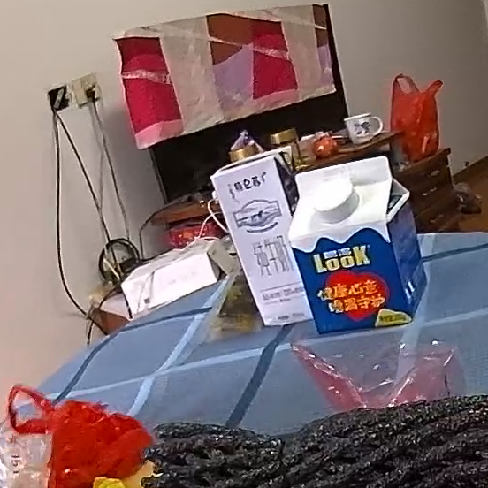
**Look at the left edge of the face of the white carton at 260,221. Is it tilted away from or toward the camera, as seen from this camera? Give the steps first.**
Normal (right, down, forward): x=-0.38, y=0.38, z=-0.84
Result: away

